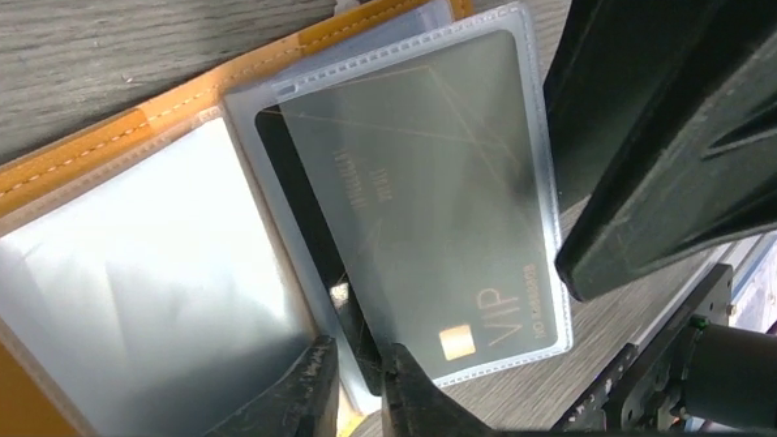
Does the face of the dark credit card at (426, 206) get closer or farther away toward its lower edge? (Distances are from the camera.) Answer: Farther away.
